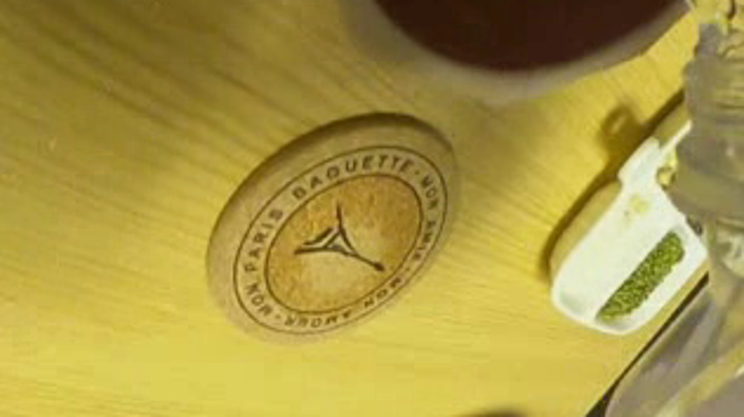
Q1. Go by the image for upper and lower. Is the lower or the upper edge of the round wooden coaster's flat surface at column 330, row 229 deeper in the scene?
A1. The lower edge

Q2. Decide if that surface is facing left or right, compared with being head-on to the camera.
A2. Right

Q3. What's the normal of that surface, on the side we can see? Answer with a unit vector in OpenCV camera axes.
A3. (0.55, 0.56, -0.62)

